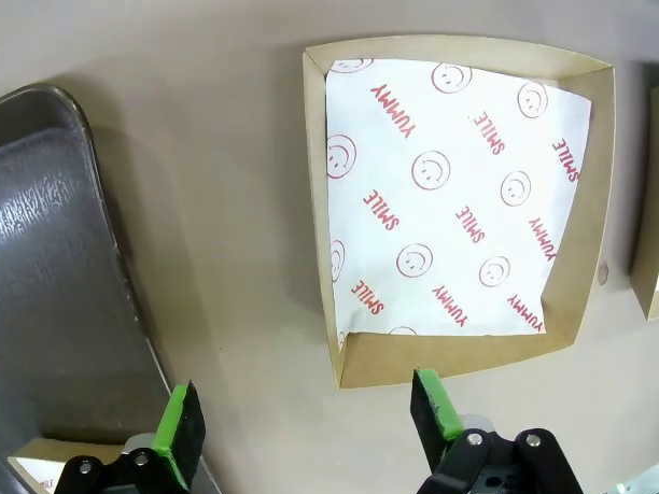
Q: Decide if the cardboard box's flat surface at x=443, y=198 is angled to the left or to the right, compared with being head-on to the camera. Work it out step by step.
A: Normal (right, down, forward): [0.08, 0.40, -0.92]
Result: right
